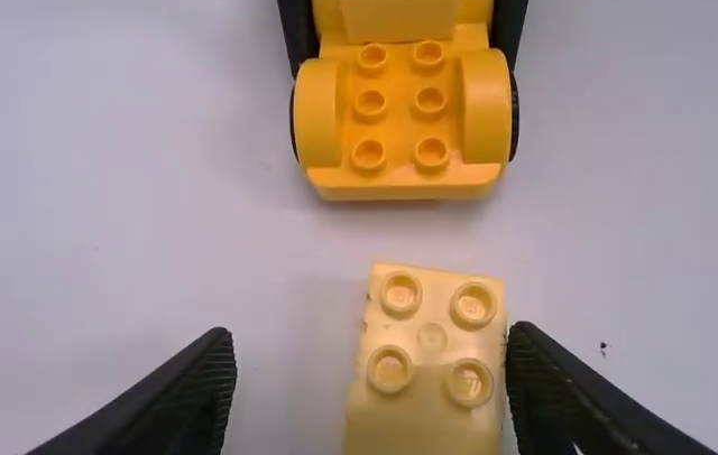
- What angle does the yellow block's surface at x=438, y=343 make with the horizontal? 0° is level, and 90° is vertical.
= 1 degree
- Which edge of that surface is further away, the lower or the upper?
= The upper edge
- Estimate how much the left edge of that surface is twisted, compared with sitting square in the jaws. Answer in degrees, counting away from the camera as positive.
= 2
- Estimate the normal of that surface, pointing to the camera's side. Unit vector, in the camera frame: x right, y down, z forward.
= [-0.06, -0.39, -0.92]
